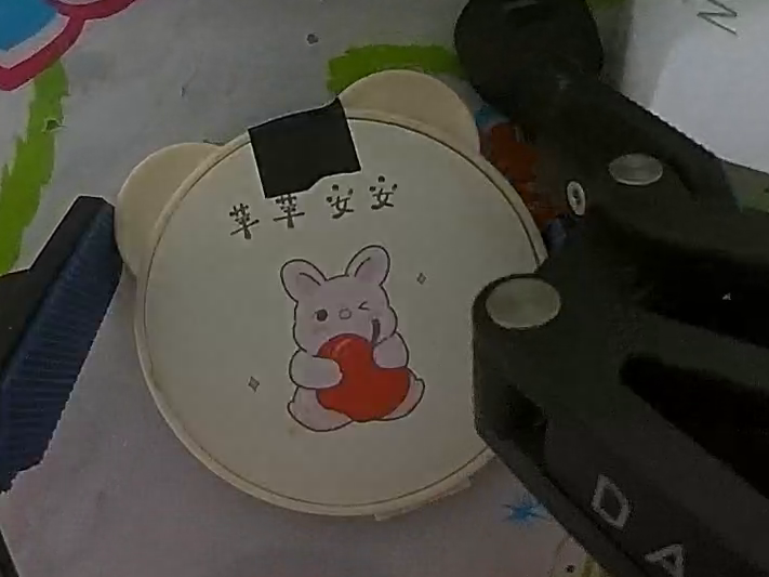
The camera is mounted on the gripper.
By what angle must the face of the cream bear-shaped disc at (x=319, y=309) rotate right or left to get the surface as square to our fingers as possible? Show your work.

Normal (right, down, forward): x=0.07, y=-0.02, z=-1.00
Fingers: x=-0.09, y=-0.60, z=0.79
Result: turn it right by 2°

